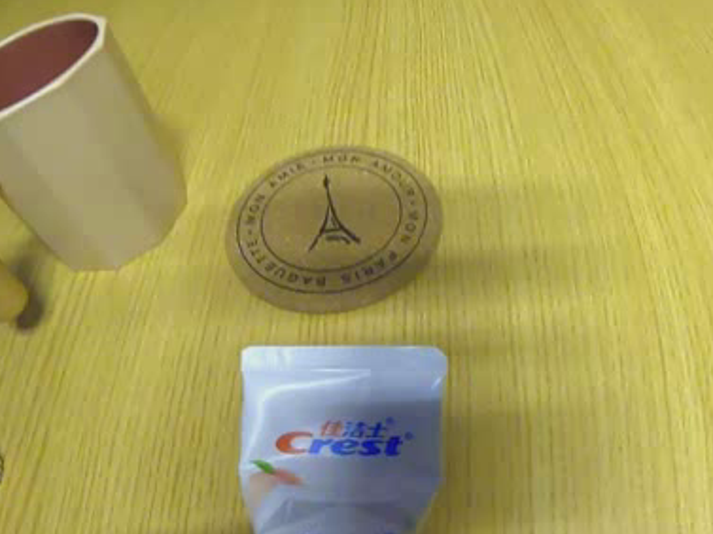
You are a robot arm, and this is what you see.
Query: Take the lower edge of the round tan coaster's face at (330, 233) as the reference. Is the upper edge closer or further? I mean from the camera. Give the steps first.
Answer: Normal (right, down, forward): (-0.14, -0.55, -0.82)
Result: further
